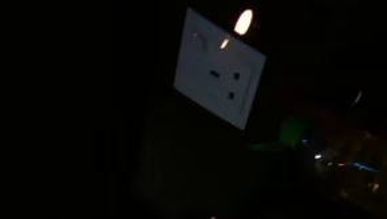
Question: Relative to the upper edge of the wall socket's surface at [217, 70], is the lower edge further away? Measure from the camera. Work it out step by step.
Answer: Normal (right, down, forward): [-0.55, 0.33, -0.77]
Result: Yes

